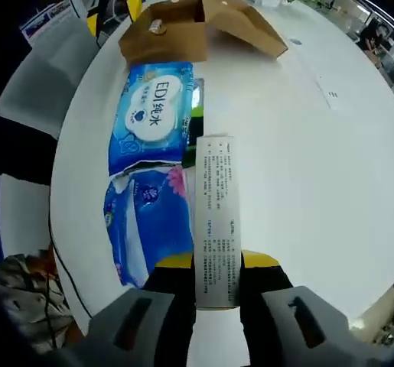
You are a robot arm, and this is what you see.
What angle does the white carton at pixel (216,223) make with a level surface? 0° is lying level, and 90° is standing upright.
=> 11°
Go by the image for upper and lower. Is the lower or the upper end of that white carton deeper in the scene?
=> the upper end
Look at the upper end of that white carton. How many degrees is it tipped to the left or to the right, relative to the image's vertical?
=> 0°
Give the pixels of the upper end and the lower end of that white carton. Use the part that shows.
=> (216,135) and (215,309)
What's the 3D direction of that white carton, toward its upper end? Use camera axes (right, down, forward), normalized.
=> (0.05, -0.92, 0.38)
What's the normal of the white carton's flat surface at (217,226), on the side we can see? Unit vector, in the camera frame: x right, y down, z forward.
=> (-0.11, -0.39, -0.92)
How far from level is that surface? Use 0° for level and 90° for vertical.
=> 11°
